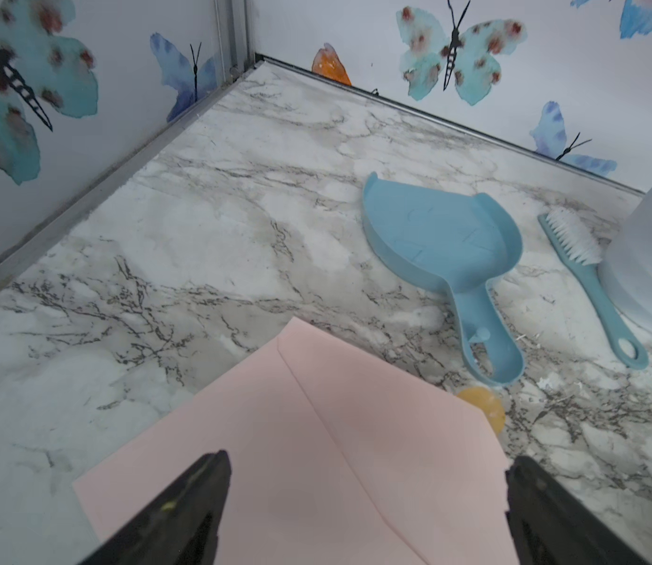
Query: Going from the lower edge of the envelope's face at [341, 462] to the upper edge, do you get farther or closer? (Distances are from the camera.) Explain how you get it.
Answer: Normal (right, down, forward): x=0.10, y=-0.59, z=-0.80
Result: Farther
